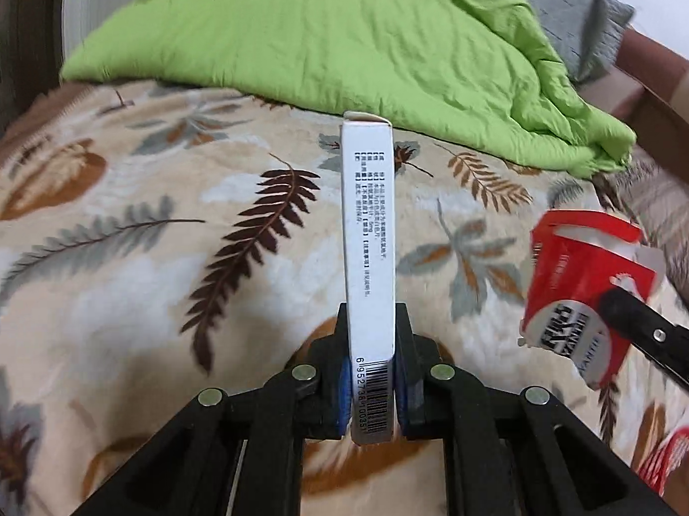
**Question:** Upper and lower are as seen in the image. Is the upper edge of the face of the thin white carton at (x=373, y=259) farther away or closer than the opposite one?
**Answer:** Closer.

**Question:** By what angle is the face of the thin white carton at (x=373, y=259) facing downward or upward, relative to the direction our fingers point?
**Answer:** Up by 8°.

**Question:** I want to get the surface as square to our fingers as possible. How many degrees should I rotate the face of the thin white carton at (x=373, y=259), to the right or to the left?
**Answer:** Turn it left by 10°.

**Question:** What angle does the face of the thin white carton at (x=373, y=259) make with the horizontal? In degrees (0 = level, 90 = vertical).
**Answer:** 53°.

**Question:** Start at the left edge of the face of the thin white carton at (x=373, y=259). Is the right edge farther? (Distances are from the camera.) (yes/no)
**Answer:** Yes.

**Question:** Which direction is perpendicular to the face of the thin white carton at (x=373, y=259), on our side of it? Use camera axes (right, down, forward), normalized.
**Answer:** (0.10, 0.21, -0.97)

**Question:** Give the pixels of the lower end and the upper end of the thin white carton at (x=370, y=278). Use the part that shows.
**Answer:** (x=374, y=444) and (x=366, y=111)

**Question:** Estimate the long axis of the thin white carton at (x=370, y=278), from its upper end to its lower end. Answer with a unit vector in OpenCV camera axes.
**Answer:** (0.04, 0.98, 0.22)

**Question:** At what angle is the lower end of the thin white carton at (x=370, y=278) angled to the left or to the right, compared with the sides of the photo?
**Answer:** Right by 1°.

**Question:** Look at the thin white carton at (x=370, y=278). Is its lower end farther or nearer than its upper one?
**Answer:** Farther.

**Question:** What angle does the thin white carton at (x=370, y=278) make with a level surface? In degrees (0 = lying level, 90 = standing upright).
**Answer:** 51°.

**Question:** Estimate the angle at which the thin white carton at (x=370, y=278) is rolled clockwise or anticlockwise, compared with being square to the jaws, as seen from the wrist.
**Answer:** Anticlockwise by 2°.

